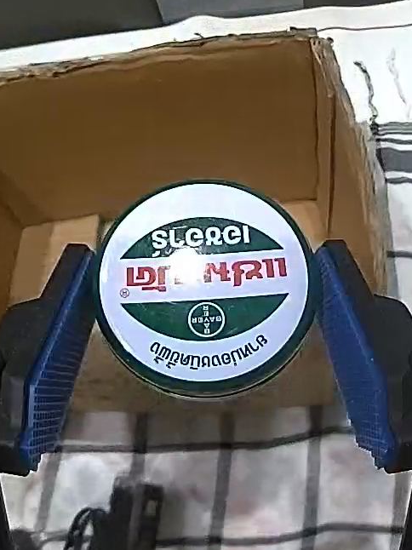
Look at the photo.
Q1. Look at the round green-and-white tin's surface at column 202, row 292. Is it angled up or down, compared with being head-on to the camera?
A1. Up.

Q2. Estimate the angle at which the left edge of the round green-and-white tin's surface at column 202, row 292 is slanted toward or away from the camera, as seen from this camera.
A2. 1 degree away.

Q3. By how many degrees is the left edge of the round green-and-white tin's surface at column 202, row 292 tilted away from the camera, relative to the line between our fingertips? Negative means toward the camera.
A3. 1

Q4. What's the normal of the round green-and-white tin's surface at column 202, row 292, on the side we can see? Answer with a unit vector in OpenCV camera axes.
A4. x=-0.01, y=-0.28, z=-0.96

